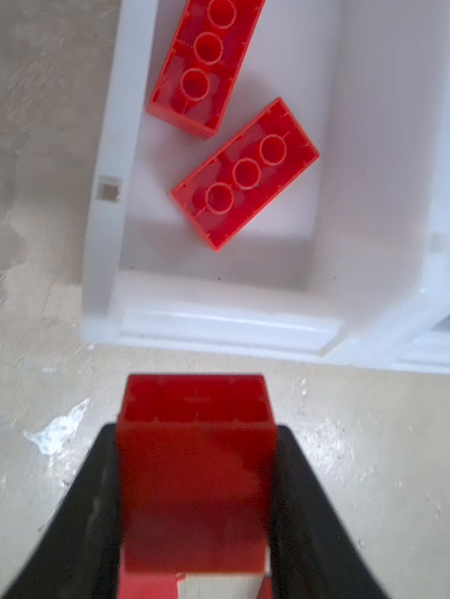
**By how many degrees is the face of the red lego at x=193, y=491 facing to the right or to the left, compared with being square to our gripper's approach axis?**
0 degrees

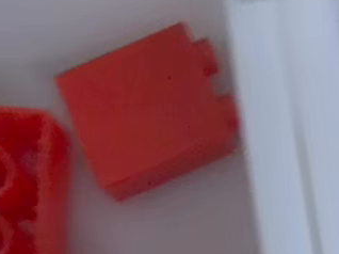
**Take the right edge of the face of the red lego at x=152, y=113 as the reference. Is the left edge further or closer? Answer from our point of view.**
Further

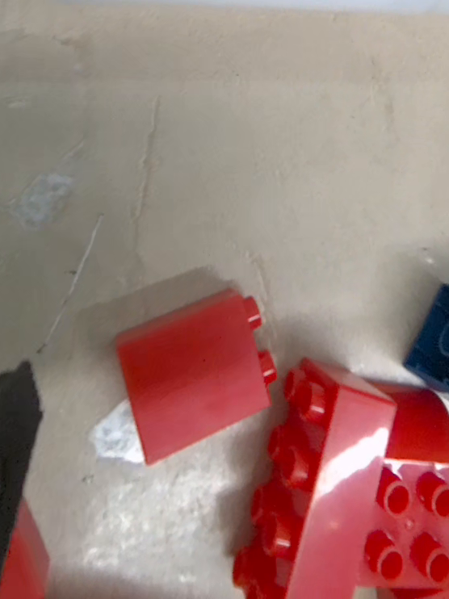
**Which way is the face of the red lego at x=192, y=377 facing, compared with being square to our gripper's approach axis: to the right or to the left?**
To the right

